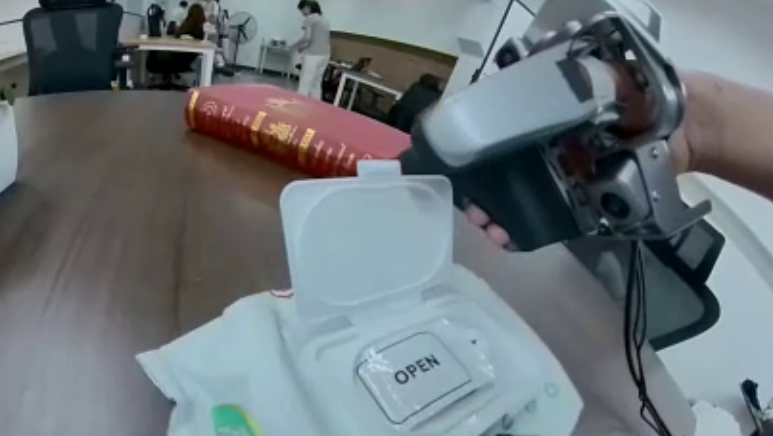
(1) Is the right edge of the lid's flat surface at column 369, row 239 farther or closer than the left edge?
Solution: farther
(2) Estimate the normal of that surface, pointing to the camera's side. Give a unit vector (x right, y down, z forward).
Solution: x=0.60, y=-0.07, z=-0.79
